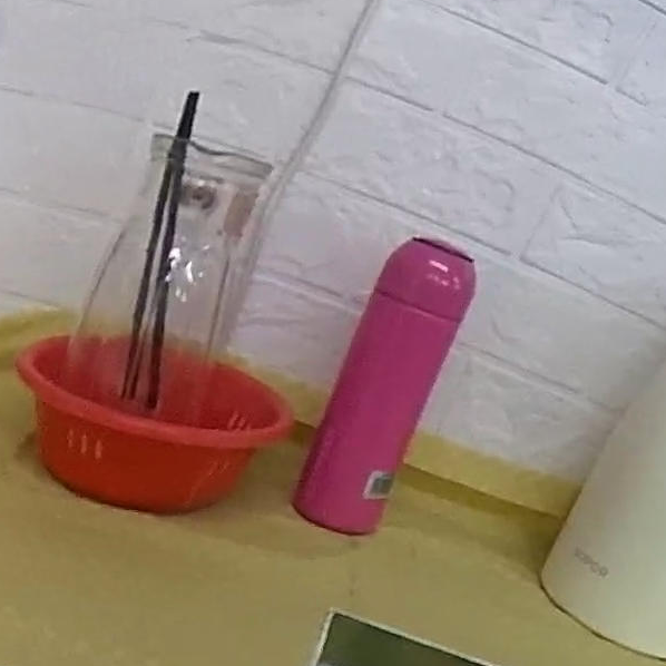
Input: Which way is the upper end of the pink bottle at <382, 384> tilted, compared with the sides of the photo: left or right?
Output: Right.
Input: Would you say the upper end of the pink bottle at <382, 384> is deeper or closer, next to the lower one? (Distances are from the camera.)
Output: Closer.
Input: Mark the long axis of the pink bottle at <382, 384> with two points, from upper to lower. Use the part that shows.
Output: <442, 242> and <330, 528>
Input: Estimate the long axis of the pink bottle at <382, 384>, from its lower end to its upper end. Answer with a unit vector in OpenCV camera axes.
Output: (0.33, -0.93, -0.13)
